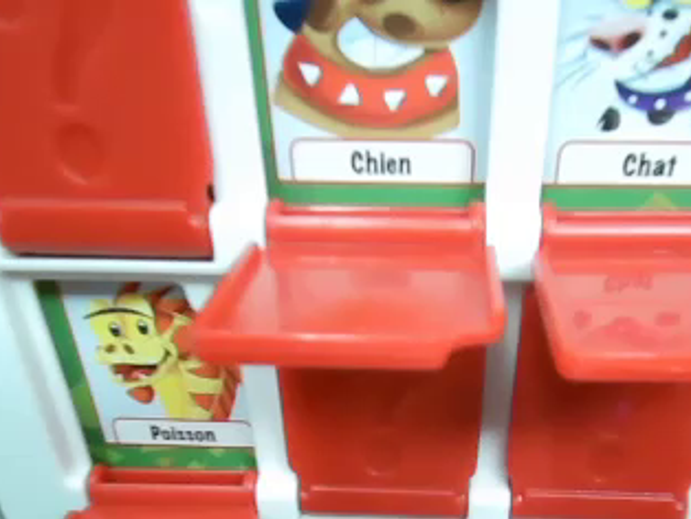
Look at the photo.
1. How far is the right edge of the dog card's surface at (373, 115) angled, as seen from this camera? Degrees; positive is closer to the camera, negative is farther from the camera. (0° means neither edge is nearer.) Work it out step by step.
Normal (right, down, forward): [-0.13, 0.37, -0.92]
Result: 6
